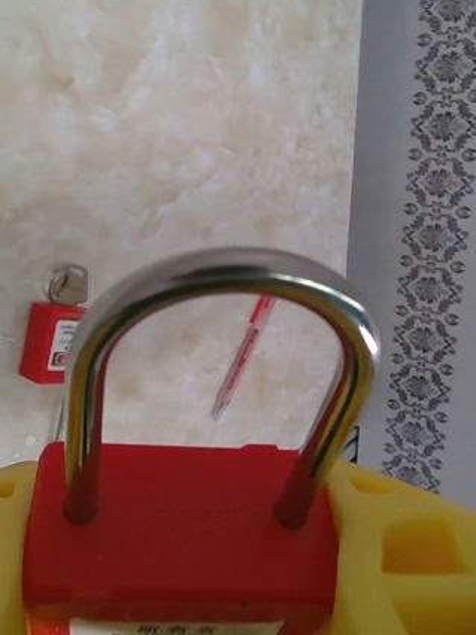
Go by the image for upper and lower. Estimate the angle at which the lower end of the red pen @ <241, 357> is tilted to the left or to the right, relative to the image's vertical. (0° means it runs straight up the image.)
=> 24° left
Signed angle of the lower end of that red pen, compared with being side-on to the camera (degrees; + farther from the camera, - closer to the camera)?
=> -13
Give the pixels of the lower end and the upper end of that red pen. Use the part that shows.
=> <213, 419> and <269, 297>
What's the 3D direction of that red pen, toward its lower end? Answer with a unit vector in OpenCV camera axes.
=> x=-0.40, y=0.87, z=-0.28
